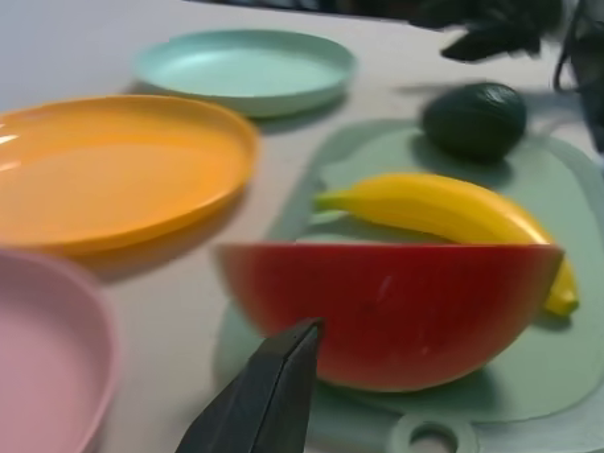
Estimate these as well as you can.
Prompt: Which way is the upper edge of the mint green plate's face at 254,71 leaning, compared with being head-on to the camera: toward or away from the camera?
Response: away from the camera

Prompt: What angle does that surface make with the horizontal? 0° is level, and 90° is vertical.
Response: 1°

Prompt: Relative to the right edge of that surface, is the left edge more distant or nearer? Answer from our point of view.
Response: more distant

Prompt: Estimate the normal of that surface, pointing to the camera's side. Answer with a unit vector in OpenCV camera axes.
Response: (-0.10, -0.83, -0.54)

